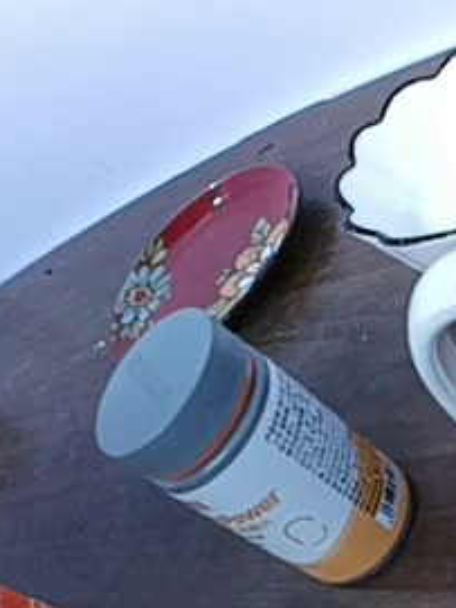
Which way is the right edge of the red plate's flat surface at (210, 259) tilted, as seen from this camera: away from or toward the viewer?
Toward.
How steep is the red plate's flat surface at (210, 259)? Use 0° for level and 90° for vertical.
2°.
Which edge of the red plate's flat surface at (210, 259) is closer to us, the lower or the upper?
Lower.
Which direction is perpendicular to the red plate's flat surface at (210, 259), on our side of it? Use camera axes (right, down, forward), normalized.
x=-0.67, y=-0.55, z=-0.50
